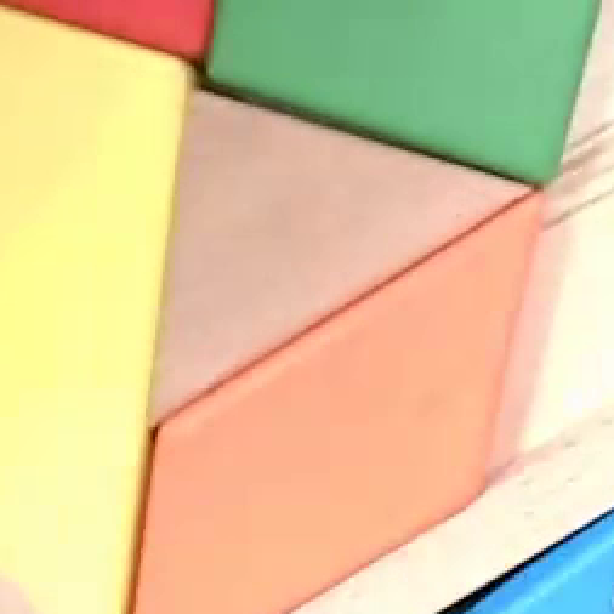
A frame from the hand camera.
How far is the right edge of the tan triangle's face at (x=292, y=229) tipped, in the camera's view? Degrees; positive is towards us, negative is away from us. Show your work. Normal (right, down, forward): x=-0.12, y=0.16, z=-0.98
Result: 8
